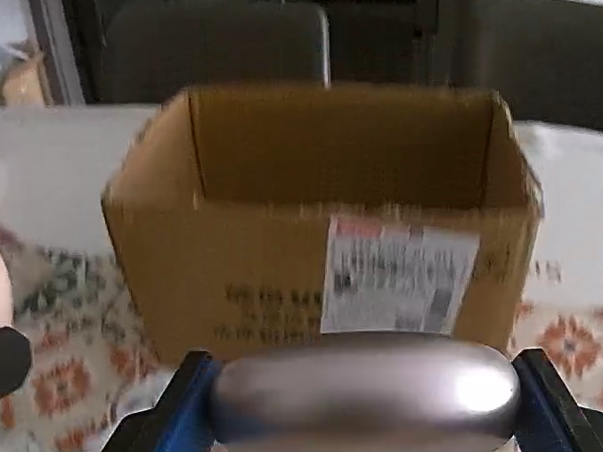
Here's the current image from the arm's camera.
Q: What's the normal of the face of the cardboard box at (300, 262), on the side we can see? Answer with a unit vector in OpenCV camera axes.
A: (-0.16, 0.61, -0.77)
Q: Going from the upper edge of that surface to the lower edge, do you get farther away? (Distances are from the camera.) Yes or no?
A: yes
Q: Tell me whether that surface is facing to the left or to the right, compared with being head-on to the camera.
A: left
